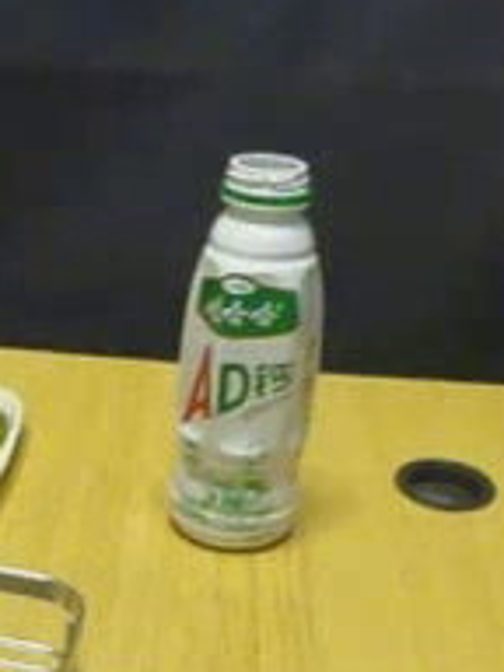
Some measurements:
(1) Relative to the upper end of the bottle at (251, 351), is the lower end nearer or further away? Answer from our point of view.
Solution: Further away
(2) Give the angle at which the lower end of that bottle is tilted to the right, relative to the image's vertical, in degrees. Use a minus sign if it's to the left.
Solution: -6
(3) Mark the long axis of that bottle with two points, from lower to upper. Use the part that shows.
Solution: (227, 548) and (269, 154)
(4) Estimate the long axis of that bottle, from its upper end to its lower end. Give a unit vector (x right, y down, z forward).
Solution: x=-0.09, y=0.95, z=0.29
